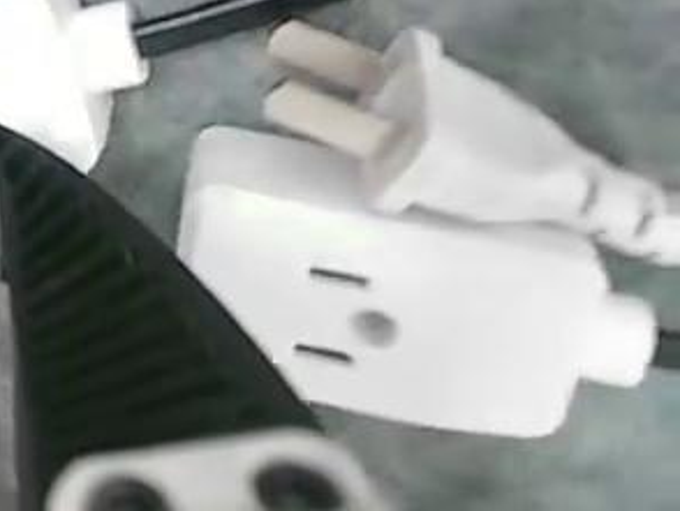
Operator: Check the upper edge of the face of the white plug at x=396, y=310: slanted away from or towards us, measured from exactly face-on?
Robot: Towards us.
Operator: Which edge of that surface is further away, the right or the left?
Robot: The right edge.
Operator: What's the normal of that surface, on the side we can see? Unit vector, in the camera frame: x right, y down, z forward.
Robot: [0.09, 0.57, -0.81]
